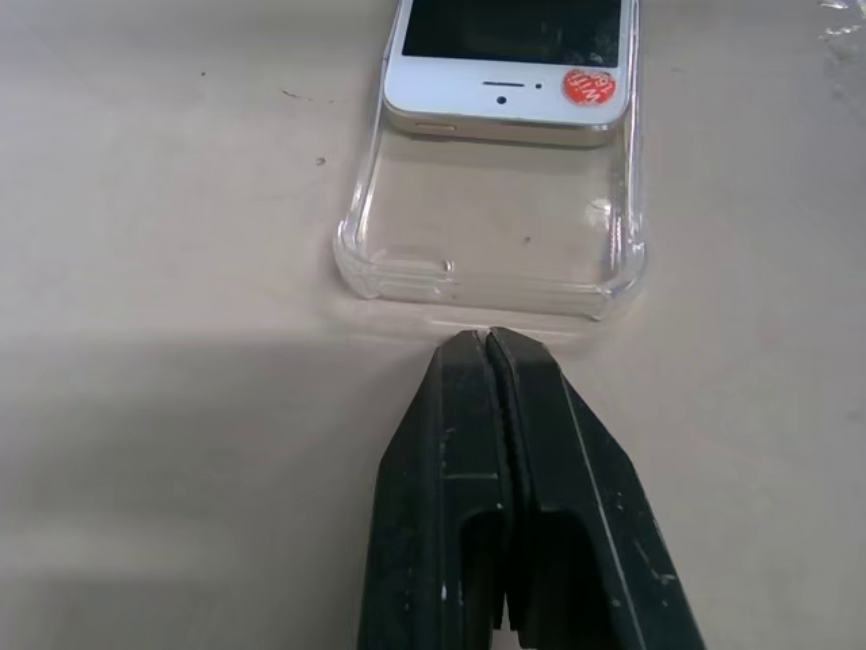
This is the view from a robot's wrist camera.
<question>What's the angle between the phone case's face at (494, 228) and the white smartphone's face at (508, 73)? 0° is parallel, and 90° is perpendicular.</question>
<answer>5°</answer>
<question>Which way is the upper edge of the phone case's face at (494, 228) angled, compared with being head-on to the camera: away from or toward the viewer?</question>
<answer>away from the viewer</answer>
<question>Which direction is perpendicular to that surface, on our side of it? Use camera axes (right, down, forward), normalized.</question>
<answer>(-0.05, -0.34, -0.94)</answer>
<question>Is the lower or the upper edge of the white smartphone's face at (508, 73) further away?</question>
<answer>the upper edge</answer>
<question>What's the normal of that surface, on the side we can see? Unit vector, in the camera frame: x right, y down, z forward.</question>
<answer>(-0.05, -0.42, -0.90)</answer>
